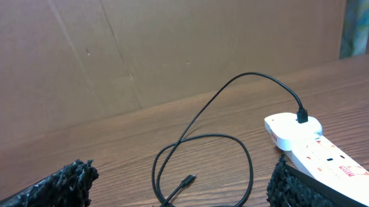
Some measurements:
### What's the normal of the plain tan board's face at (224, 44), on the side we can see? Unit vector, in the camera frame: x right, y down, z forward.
[0.02, 0.42, -0.91]

